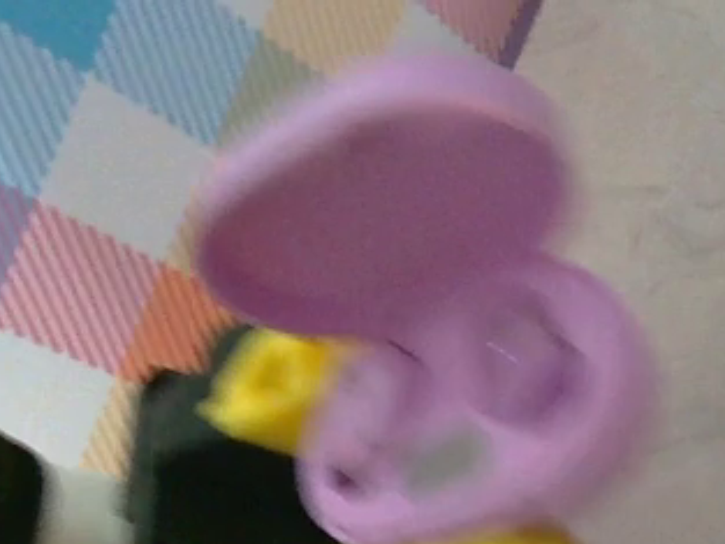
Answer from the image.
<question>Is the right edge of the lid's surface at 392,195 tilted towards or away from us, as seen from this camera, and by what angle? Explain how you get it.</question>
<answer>Normal (right, down, forward): [-0.02, 0.79, -0.61]
Result: towards by 1°</answer>
